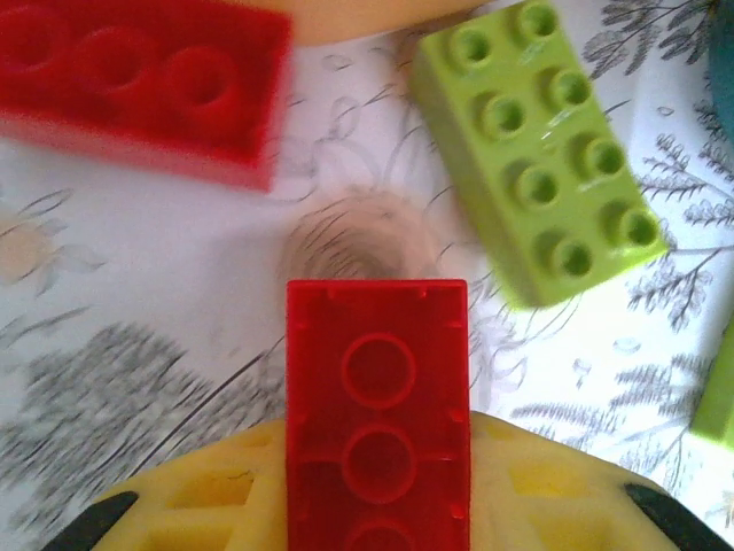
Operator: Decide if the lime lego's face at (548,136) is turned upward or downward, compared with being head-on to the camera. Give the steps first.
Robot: Normal (right, down, forward): (0.05, -0.10, -0.99)
Result: Upward
